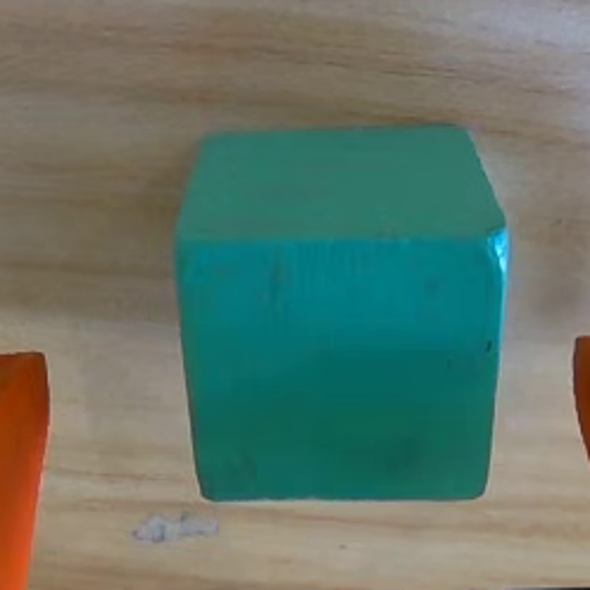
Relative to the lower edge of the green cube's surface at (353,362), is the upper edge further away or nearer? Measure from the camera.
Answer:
nearer
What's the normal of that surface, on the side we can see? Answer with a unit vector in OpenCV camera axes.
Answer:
[-0.01, 0.45, -0.90]
